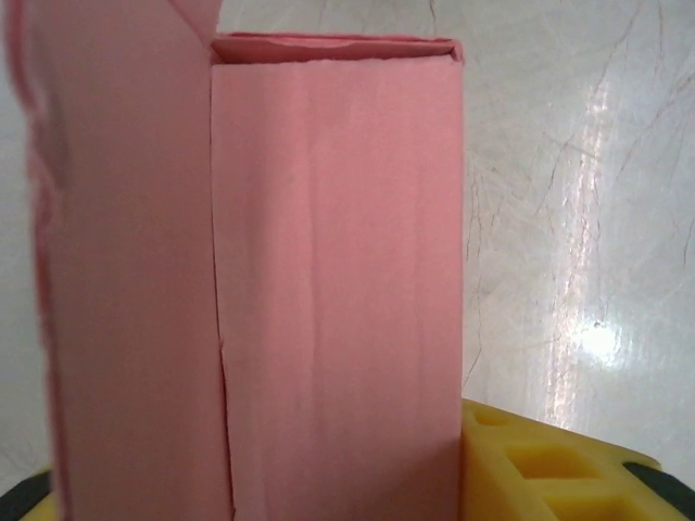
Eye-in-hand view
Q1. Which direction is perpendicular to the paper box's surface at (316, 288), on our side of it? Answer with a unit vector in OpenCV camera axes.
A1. (0.04, 0.09, -1.00)

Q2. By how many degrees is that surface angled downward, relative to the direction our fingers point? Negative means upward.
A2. -21

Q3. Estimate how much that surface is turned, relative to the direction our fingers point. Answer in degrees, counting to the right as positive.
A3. 2

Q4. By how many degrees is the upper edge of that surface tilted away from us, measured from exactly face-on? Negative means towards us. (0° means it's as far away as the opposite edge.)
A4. -9

